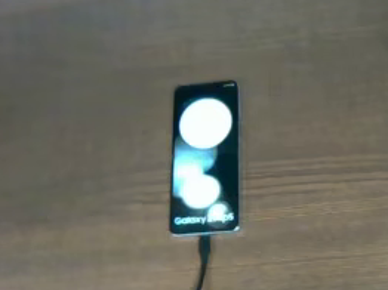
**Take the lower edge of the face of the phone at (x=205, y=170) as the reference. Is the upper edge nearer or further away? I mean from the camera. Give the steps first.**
Normal (right, down, forward): (-0.33, -0.37, -0.87)
Result: Further away.

